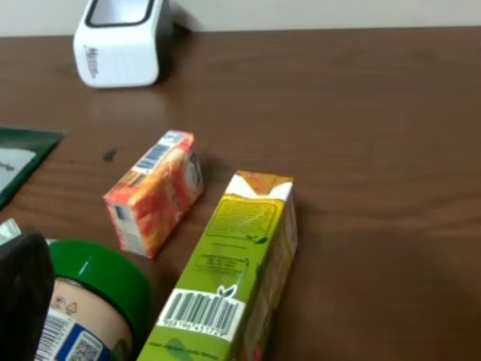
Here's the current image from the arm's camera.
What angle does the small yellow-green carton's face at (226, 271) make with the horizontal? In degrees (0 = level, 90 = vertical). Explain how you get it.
Normal (right, down, forward): x=-0.11, y=-0.75, z=-0.65
Up: x=-0.12, y=-0.75, z=-0.65
Result: 0°.
